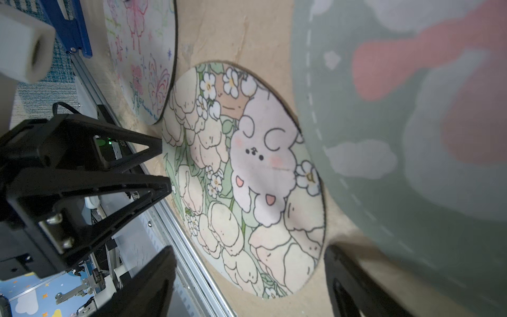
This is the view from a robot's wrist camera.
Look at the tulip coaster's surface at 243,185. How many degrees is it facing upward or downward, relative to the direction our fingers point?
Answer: 8 degrees up
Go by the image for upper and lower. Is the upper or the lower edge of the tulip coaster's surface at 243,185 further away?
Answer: lower
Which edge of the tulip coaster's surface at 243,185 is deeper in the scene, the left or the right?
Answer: left
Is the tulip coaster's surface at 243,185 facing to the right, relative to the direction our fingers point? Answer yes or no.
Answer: no
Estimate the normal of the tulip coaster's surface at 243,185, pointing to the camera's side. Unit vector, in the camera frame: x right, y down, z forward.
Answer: x=-0.63, y=0.25, z=-0.74
